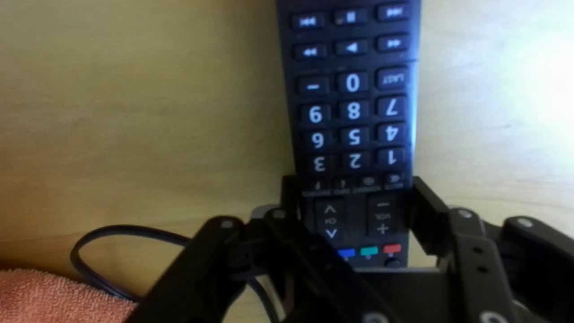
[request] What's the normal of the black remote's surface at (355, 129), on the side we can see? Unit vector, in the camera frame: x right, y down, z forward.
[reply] x=-0.03, y=0.36, z=-0.93
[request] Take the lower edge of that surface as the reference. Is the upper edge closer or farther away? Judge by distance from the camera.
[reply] Closer.
